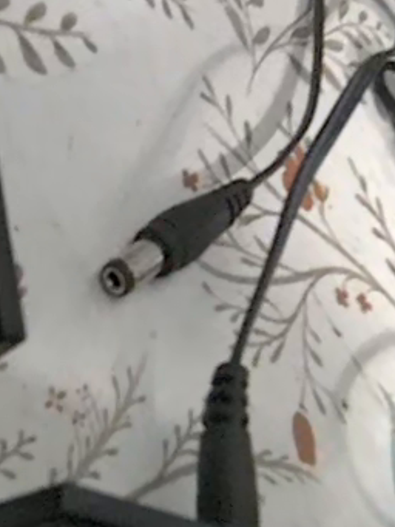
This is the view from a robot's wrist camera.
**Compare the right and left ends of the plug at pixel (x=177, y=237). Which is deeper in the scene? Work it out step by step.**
Ends: right (x=254, y=185); left (x=101, y=288)
Axis, left to right (right, down, forward): [0.63, -0.42, 0.65]
Result: right

